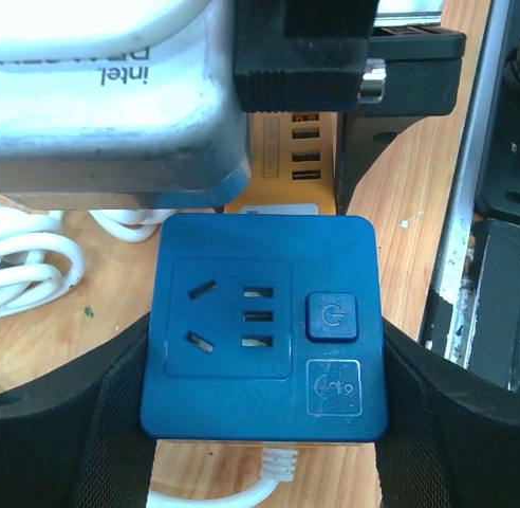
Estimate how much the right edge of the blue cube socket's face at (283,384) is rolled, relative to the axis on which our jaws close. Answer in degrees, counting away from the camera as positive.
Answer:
0
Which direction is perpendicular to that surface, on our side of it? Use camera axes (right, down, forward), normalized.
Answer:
(-0.03, -0.40, -0.92)
